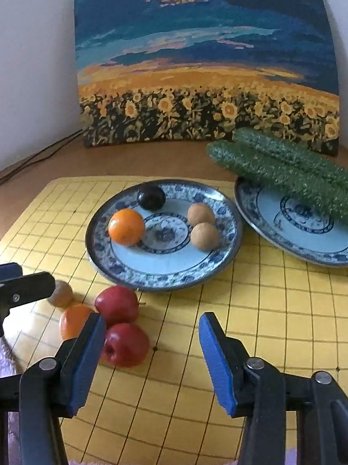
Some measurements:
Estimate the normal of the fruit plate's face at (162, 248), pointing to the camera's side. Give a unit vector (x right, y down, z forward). [-0.08, -0.71, -0.70]
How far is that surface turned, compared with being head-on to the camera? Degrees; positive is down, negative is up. -42
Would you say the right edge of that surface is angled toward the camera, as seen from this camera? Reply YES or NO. YES
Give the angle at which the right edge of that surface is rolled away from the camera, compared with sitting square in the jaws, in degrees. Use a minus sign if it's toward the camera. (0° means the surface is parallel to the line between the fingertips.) -8
